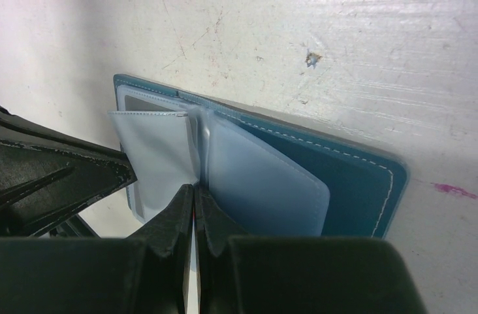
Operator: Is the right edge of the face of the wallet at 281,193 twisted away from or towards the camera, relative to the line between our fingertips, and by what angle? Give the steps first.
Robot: Normal (right, down, forward): [-0.54, 0.28, -0.79]
Line between the fingertips: [0.99, 0.00, 0.14]
Result: 41 degrees towards the camera
